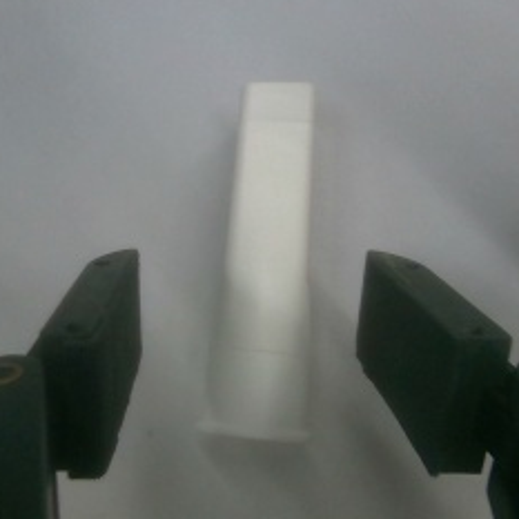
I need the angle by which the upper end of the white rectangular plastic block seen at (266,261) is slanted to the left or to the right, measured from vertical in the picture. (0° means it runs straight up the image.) 4 degrees right
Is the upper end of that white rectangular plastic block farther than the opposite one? Yes
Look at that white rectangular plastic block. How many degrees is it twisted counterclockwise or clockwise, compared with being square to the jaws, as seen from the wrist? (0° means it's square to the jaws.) 6 degrees CW
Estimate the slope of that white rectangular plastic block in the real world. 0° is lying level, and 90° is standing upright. 3 degrees
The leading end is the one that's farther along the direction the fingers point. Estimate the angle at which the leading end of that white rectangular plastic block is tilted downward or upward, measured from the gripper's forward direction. 55 degrees up
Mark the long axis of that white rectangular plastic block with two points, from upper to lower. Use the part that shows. (277,82) and (255,441)
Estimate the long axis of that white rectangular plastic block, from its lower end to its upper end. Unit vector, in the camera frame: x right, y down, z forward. (0.06, -0.96, 0.28)
